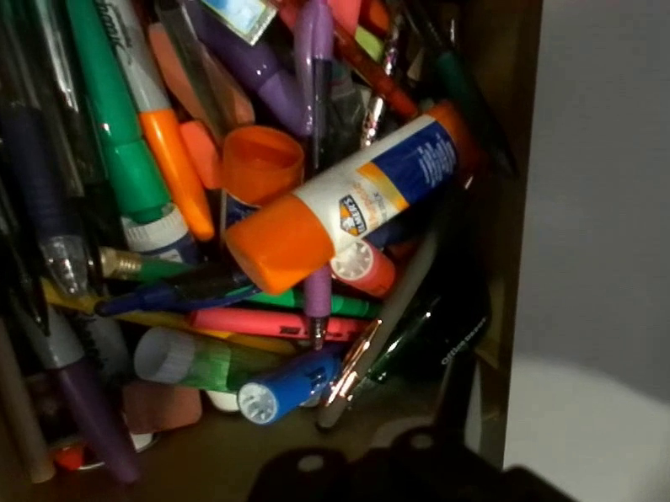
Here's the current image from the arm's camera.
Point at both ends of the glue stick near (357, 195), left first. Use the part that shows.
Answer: (243, 270) and (465, 125)
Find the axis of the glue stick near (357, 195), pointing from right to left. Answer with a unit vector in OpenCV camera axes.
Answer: (-0.78, 0.57, -0.26)
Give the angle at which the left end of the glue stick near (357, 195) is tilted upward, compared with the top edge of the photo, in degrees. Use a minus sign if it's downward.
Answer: -33
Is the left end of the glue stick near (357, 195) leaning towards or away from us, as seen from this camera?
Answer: Towards us.
